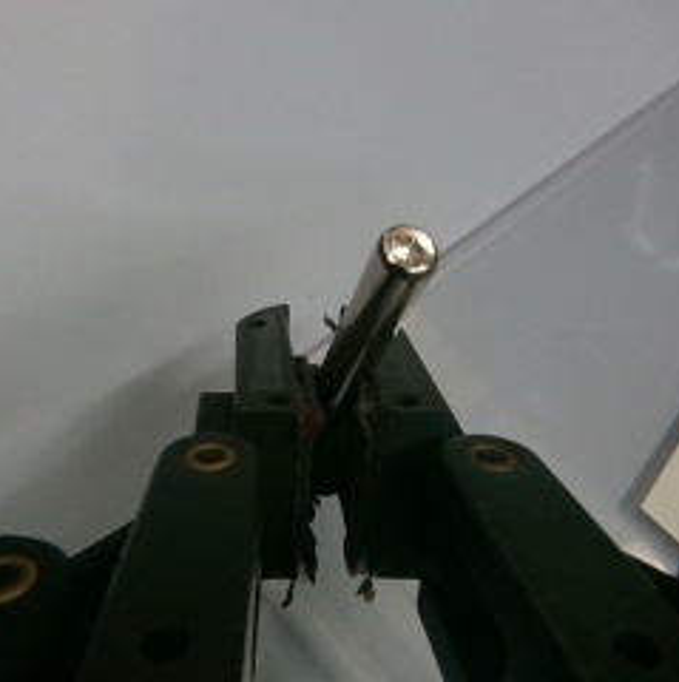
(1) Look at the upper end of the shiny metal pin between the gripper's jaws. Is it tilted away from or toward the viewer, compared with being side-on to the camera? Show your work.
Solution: Ends: upper 423,231; lower 317,412
Axis, lower to upper (right, down, forward): (0.34, -0.62, -0.71)
Result: toward the viewer
